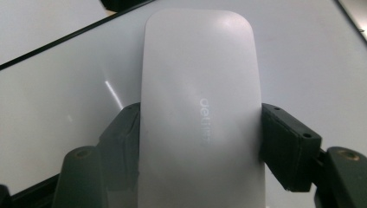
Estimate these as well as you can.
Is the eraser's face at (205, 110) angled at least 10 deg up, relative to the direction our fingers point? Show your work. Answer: Normal (right, down, forward): [0.07, -0.22, -0.97]
Fingers: [-0.01, -0.31, 0.95]
Result: Yes.
